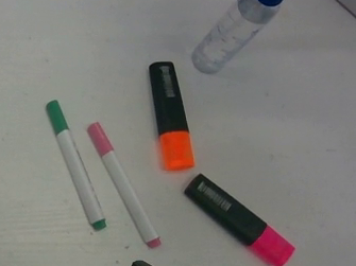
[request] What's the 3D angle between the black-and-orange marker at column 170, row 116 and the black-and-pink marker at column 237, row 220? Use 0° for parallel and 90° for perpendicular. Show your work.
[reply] Ends: lower column 179, row 170; upper column 160, row 61
Axis, upper to lower (right, down, forward): [0.18, 0.92, -0.35]
Other ends: right column 287, row 261; left column 191, row 182
Other axis, left to right: [0.76, 0.65, 0.03]
Result: 43 degrees.
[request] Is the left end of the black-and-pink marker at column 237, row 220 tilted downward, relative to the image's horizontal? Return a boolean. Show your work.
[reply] Ends: left column 191, row 182; right column 287, row 261
Result: False
